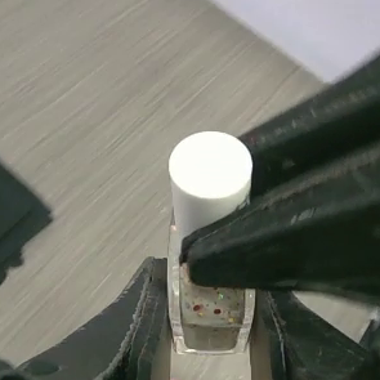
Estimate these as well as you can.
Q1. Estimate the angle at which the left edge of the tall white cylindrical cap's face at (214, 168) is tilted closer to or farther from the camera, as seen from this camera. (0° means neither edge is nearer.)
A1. Closer to the camera by 9°

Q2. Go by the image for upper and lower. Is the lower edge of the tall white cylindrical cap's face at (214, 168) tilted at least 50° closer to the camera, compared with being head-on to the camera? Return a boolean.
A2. False

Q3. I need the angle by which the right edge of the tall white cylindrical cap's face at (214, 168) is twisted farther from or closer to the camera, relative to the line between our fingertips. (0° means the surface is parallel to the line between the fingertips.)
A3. Farther from the camera by 8°

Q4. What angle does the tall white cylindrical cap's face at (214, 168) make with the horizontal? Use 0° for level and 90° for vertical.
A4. 11°

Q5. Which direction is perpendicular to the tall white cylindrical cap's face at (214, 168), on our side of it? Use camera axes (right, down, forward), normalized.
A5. (0.09, -0.40, -0.91)

